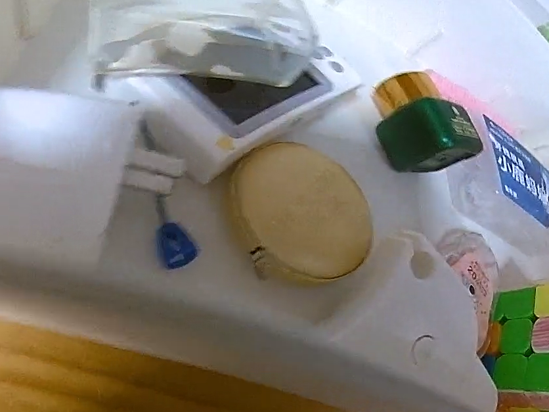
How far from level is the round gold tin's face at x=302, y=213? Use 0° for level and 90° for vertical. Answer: 4 degrees
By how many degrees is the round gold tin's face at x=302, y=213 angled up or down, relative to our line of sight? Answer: up by 23 degrees
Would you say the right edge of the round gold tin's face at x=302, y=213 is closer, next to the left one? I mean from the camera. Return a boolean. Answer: false
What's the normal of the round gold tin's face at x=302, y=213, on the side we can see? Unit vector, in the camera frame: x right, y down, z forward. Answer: x=0.39, y=-0.37, z=-0.84
